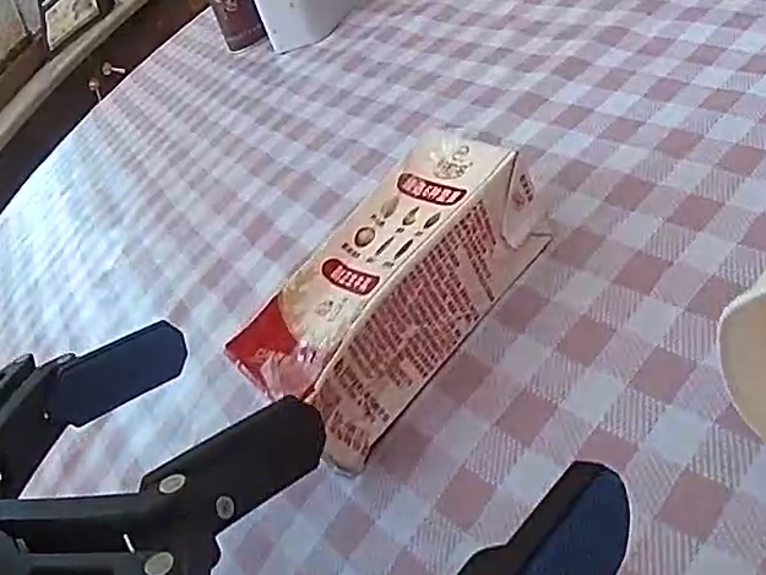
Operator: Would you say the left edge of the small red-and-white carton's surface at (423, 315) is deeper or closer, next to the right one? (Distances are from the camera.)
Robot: Closer.
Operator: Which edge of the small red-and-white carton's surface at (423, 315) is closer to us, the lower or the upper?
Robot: The upper edge.
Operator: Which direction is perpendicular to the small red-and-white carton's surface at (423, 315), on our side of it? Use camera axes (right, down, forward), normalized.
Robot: [0.52, 0.25, -0.82]
